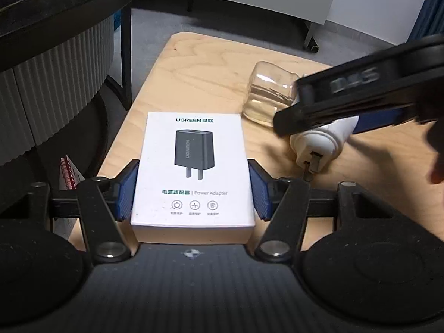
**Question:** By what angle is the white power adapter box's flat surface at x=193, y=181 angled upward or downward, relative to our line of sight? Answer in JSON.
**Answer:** {"direction": "up", "degrees": 35}

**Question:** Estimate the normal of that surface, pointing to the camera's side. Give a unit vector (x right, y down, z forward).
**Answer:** [0.09, -0.62, -0.78]

